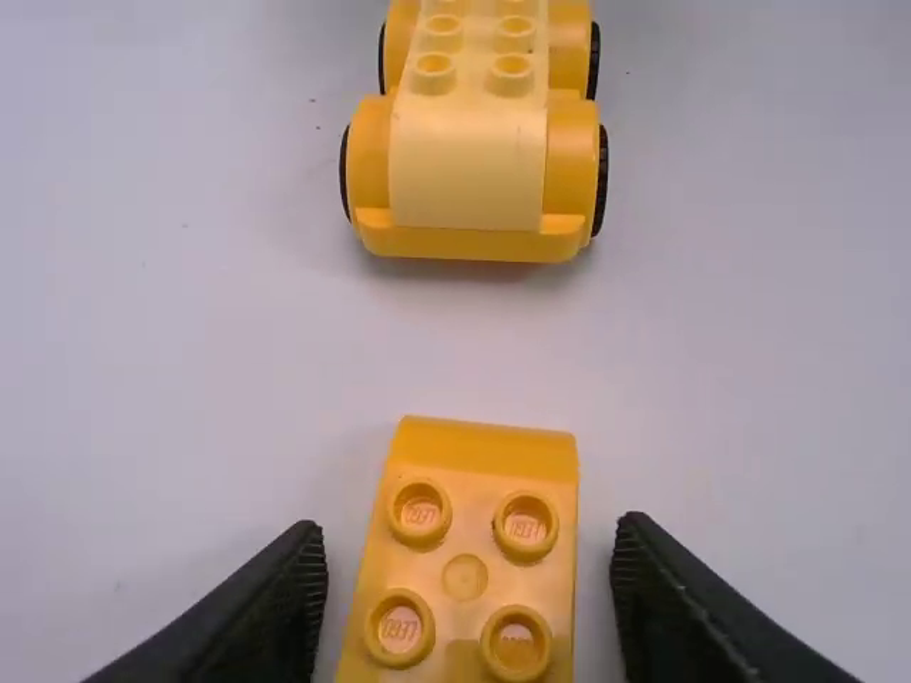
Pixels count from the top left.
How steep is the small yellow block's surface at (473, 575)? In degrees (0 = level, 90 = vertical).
3 deg
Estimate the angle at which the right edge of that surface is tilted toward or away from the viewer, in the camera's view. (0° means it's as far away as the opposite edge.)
2 deg toward
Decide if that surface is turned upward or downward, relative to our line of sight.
up
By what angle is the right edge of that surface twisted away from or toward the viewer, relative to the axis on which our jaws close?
2 deg toward
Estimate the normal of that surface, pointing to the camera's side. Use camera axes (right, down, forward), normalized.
(-0.06, -0.52, -0.85)
